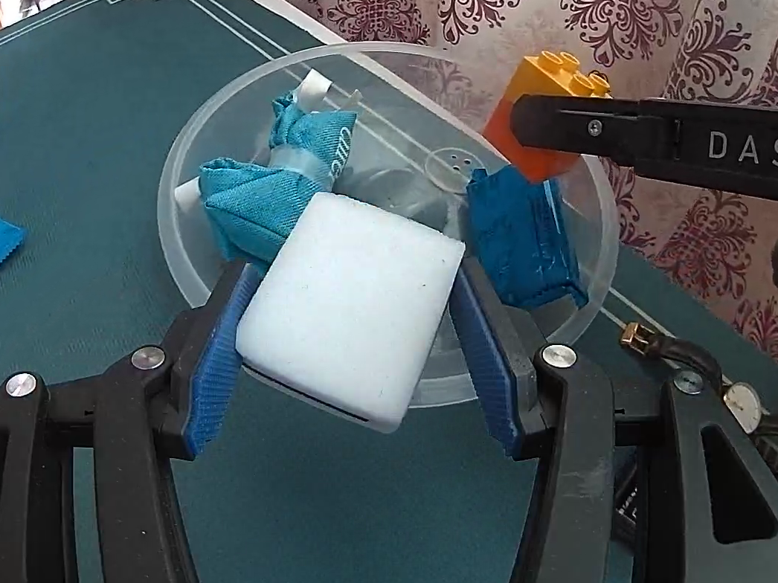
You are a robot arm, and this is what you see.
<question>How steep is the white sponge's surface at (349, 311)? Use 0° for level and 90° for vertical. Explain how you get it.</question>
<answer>Normal (right, down, forward): x=0.15, y=-0.43, z=-0.89
Up: x=0.10, y=-0.48, z=-0.87
Result: 4°</answer>
